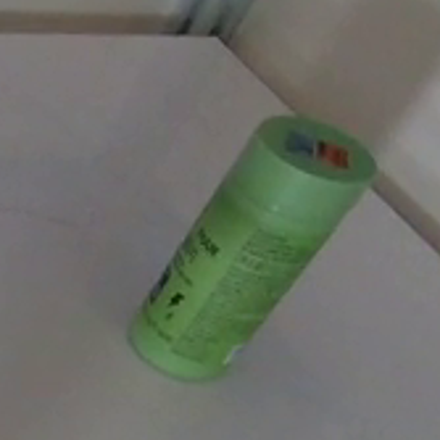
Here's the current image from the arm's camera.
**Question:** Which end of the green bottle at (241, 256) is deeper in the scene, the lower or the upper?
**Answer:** The lower end

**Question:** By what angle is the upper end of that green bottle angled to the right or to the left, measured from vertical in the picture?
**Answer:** To the right by 36 deg

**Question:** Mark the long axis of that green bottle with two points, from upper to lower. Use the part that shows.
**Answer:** (333, 129) and (159, 368)

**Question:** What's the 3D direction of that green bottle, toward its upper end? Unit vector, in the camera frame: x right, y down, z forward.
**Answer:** (0.46, -0.78, -0.42)

